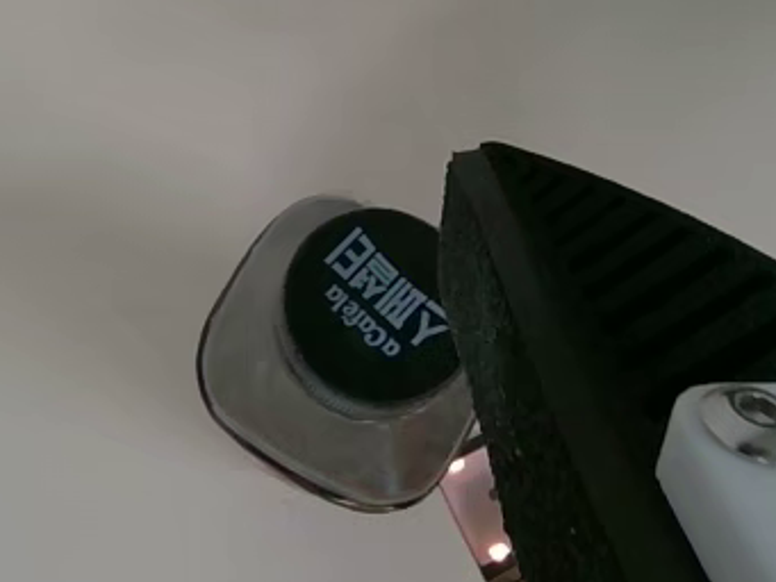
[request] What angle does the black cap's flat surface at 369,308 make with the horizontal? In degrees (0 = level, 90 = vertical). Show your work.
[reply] Normal (right, down, forward): x=0.16, y=-0.17, z=-0.97
Up: x=0.16, y=-0.19, z=-0.97
Result: 1 degree
